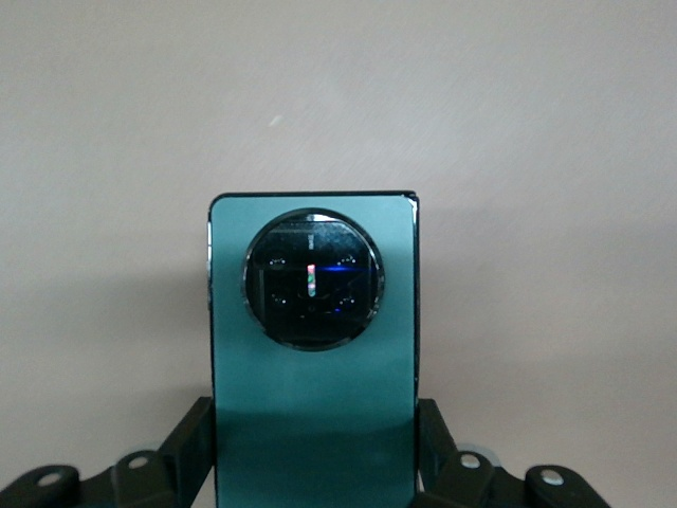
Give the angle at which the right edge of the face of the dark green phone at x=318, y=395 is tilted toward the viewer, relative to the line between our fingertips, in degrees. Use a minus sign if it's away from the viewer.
-1

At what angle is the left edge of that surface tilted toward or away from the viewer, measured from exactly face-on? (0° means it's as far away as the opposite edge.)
3 degrees away

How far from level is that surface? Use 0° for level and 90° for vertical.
4 degrees

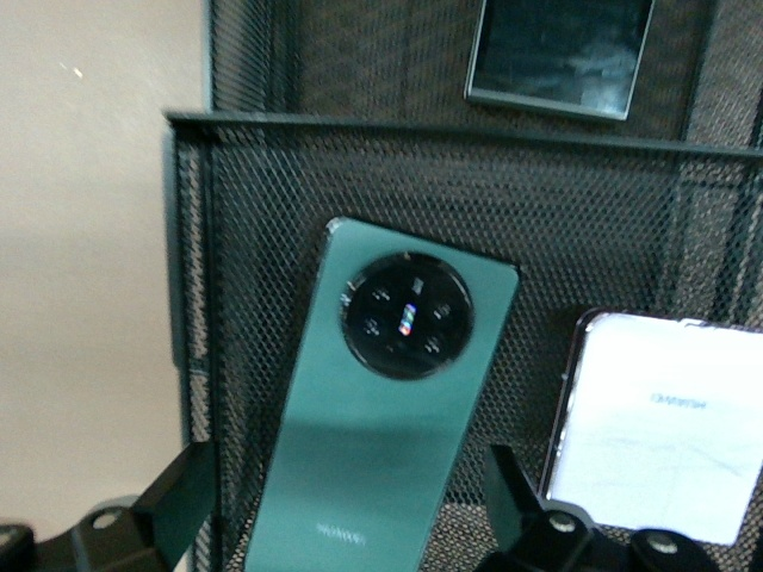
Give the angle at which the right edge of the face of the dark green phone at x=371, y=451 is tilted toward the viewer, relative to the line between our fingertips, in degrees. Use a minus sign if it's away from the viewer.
2

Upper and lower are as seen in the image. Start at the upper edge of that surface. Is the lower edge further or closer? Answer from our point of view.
Further

